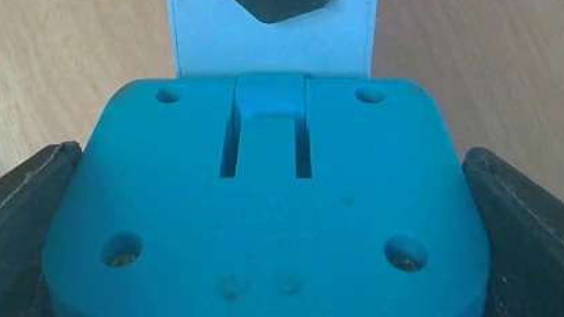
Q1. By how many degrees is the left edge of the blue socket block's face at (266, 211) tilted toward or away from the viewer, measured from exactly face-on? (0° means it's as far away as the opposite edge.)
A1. away by 1 deg

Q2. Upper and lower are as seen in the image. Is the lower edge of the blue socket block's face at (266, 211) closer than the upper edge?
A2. yes

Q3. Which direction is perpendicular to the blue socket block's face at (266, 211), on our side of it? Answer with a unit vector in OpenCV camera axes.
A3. x=0.00, y=-0.71, z=-0.71

